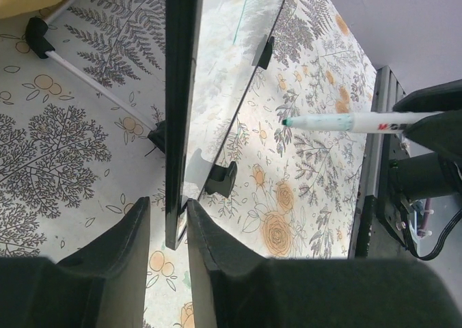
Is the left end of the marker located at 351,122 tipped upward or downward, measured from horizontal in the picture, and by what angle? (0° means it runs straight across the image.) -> 0 degrees
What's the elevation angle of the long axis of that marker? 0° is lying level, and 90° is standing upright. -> 52 degrees
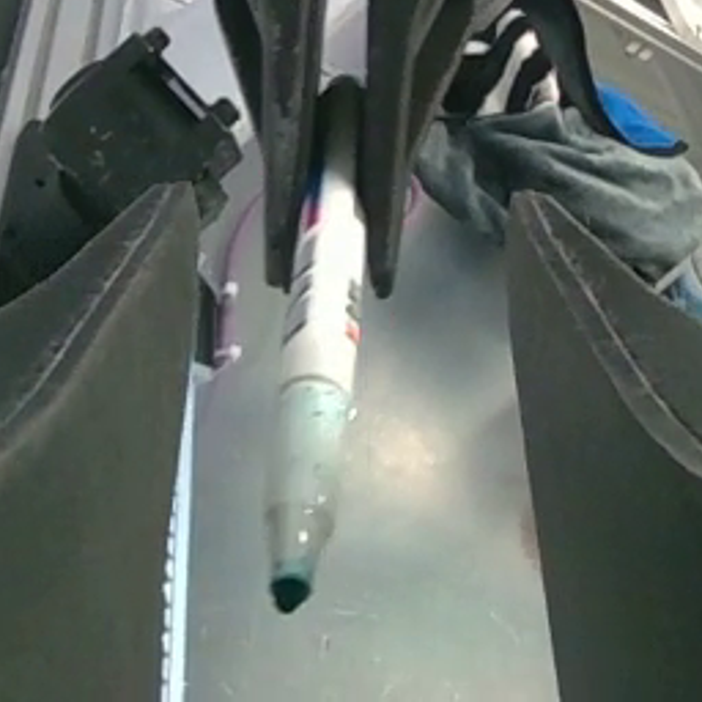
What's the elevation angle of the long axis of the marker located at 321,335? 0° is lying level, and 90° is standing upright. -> 7 degrees
